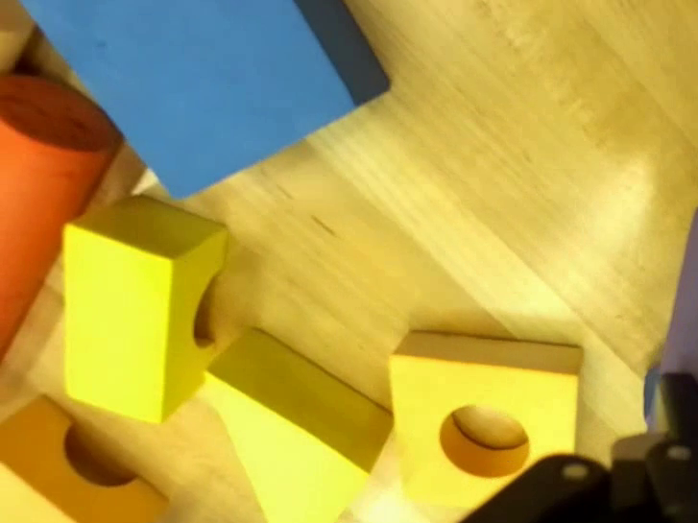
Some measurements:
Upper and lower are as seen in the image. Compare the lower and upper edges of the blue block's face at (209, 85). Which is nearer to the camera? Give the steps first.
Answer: Normal (right, down, forward): x=-0.34, y=0.37, z=-0.86
Result: upper
